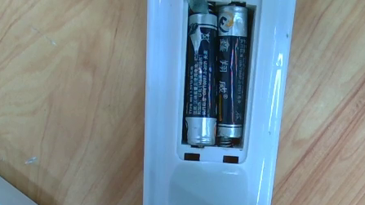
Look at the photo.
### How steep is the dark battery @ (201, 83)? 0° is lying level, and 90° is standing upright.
3°

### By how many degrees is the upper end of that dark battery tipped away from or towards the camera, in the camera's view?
4° away

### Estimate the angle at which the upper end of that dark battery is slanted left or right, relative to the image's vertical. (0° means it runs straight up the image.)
1° right

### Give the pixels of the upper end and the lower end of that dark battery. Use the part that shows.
(202, 14) and (200, 145)

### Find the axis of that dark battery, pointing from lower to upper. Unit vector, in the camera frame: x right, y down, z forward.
x=0.01, y=-1.00, z=0.02

